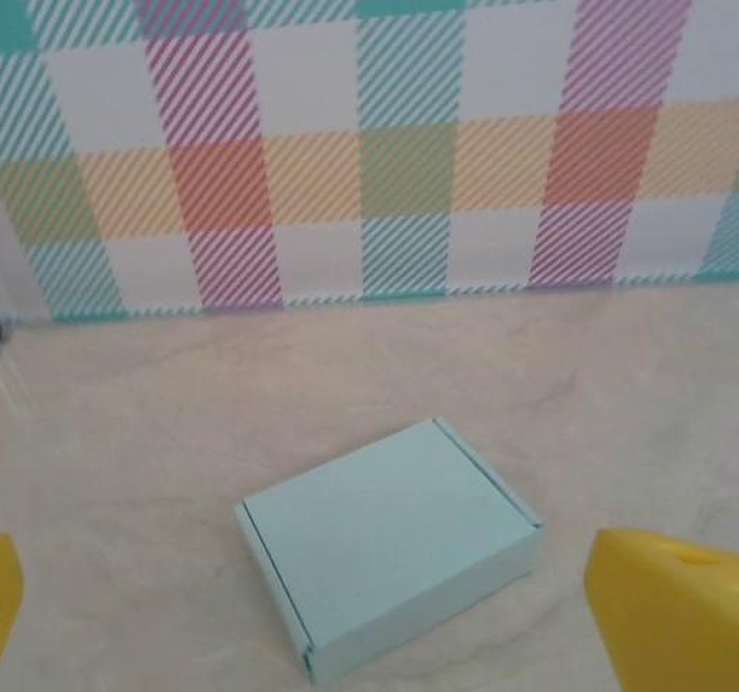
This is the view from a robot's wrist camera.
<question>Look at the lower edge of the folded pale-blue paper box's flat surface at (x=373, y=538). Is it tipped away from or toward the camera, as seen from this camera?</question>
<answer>toward</answer>
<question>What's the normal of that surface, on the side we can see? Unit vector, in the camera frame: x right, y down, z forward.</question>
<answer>(-0.01, -0.77, -0.64)</answer>
